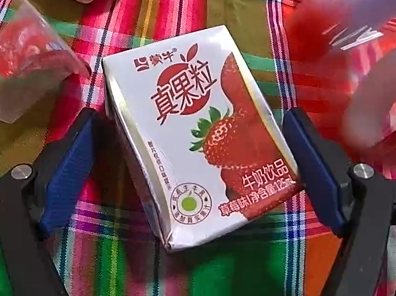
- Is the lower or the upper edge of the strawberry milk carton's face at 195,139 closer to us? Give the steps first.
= Normal (right, down, forward): (0.19, -0.20, -0.96)
Result: the lower edge
